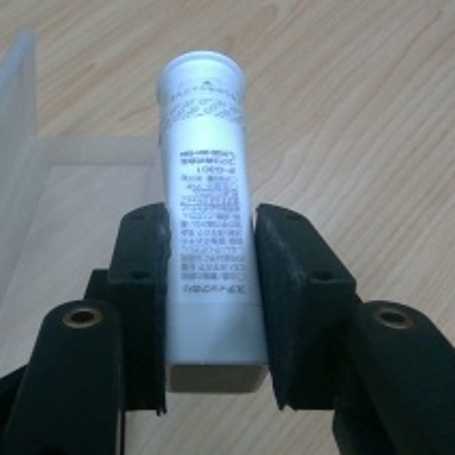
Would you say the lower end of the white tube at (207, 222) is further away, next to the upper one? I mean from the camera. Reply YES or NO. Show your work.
Ends: lower (217, 392); upper (198, 52)
Axis, upper to lower (right, down, forward): [0.07, 0.90, -0.43]
Result: NO

